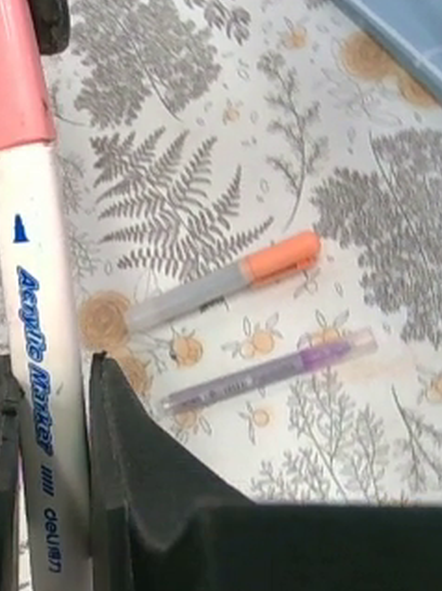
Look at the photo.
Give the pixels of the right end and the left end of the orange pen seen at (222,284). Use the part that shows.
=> (321,242) and (127,323)
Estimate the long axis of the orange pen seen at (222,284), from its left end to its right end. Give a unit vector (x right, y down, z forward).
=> x=0.92, y=-0.39, z=-0.10
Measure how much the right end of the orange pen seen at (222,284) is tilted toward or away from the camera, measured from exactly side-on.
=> 6 degrees toward
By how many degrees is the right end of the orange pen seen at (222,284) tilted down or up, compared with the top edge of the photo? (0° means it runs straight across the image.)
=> 23 degrees up
